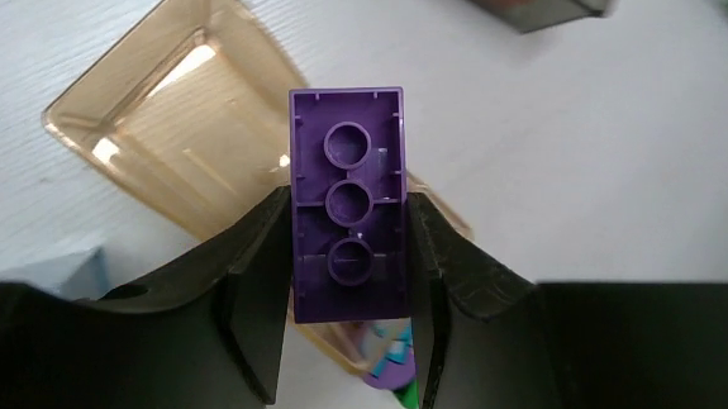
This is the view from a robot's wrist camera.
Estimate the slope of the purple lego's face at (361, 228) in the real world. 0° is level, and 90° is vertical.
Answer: 15 degrees.
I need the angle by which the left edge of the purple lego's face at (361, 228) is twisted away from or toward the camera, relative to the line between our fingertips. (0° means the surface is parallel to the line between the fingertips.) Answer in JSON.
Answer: {"direction": "toward", "degrees": 5}
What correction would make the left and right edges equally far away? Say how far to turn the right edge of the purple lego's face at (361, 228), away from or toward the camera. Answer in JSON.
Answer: {"turn": "toward", "degrees": 3}
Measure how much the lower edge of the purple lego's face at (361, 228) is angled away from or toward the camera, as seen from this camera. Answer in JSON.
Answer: {"direction": "away", "degrees": 4}
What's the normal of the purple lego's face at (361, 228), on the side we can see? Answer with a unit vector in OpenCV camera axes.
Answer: x=0.06, y=0.03, z=-1.00
